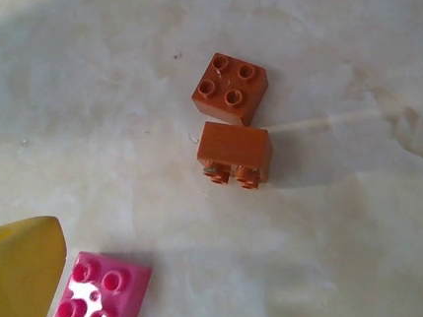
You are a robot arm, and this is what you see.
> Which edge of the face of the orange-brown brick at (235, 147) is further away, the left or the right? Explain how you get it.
Normal (right, down, forward): x=-0.22, y=-0.28, z=-0.94
Result: the left edge
